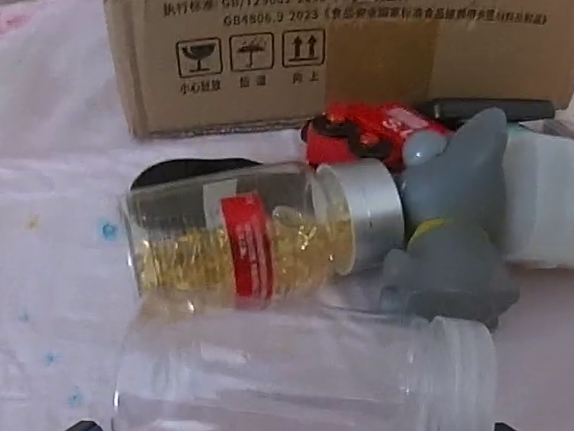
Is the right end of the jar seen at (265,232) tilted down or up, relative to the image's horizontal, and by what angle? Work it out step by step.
Ends: right (401,207); left (129,260)
Result: 11° up

